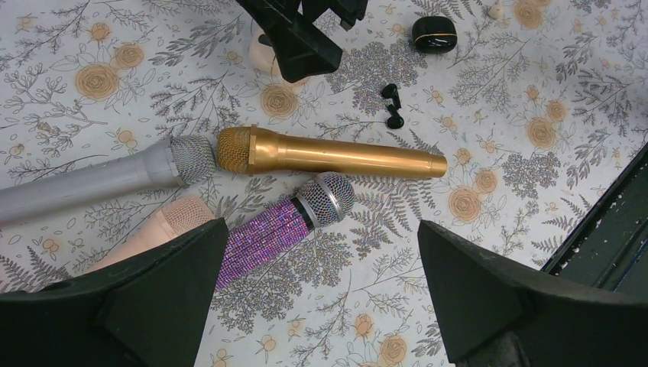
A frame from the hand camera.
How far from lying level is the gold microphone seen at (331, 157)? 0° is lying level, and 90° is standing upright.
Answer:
6 deg
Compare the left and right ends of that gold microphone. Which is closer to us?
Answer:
left
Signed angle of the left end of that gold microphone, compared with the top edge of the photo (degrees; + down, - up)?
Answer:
-5
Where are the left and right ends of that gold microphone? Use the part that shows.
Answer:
(216, 148) and (446, 166)
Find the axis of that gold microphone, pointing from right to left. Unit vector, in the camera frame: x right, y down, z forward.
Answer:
[-0.96, -0.06, -0.26]
